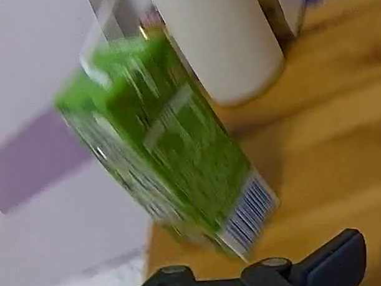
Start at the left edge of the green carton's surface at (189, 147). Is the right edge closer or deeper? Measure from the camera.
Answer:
Deeper
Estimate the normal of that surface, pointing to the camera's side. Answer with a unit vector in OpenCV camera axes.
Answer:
(0.58, 0.06, -0.81)
